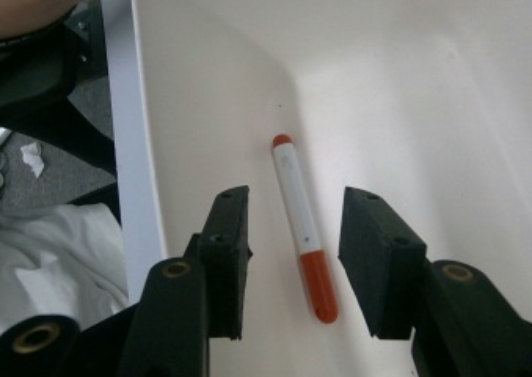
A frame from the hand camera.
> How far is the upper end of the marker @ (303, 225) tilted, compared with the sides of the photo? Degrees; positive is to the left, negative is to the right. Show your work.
Ends: upper (278, 135); lower (329, 323)
Result: 15
